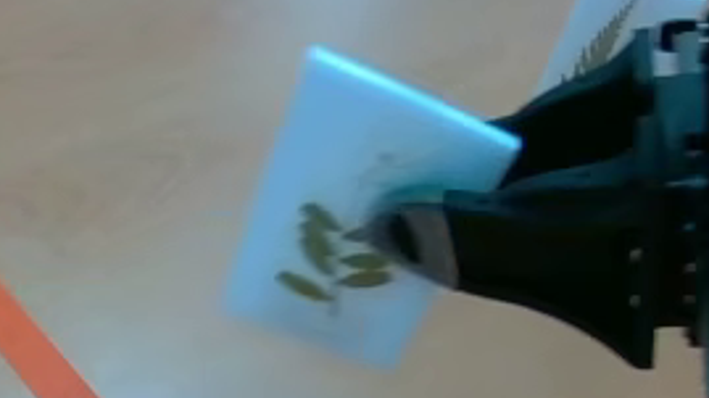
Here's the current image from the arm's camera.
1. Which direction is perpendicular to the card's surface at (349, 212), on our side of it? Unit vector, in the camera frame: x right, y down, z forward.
x=-0.09, y=0.51, z=-0.86
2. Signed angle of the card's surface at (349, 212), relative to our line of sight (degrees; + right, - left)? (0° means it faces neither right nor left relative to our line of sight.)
-6
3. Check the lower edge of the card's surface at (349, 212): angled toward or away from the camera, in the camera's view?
Away.
